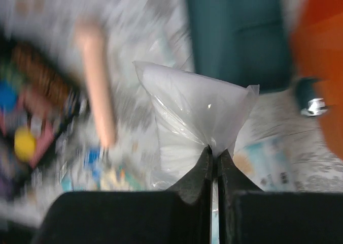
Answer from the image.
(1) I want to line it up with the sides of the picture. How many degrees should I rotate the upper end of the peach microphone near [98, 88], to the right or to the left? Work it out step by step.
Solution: Ends: upper [87, 21]; lower [108, 147]
Result: turn it 10° to the right
